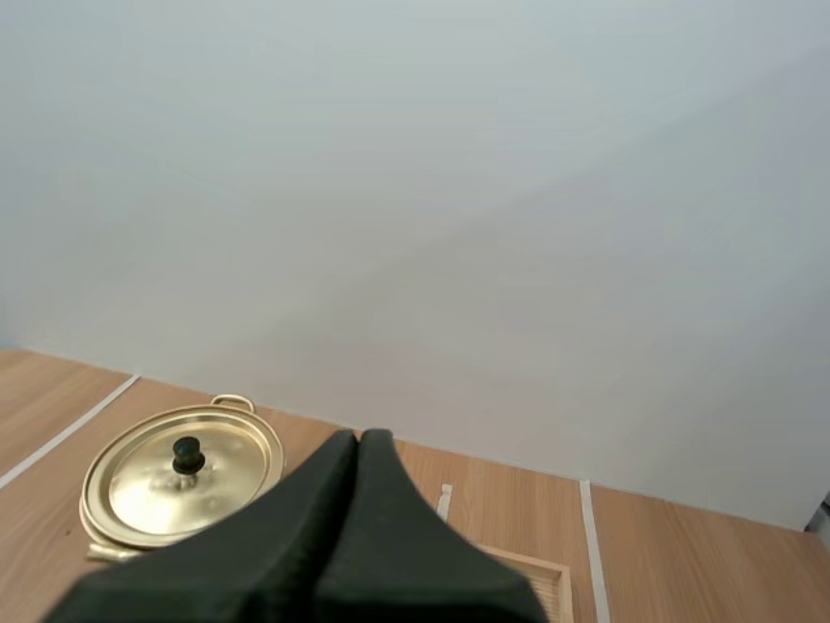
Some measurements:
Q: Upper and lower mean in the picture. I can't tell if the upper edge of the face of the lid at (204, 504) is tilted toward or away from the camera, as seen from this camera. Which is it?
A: away from the camera
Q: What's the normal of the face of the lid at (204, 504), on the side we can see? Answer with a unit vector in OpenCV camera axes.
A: x=0.11, y=-0.89, z=-0.44
